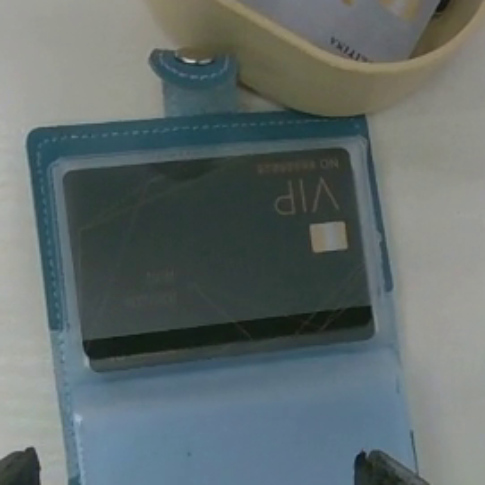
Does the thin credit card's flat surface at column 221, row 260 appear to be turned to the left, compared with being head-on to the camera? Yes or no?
no
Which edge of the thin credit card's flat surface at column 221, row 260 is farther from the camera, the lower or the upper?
the upper edge
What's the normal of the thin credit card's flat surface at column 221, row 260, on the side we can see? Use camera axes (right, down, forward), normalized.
x=0.20, y=-0.22, z=-0.95
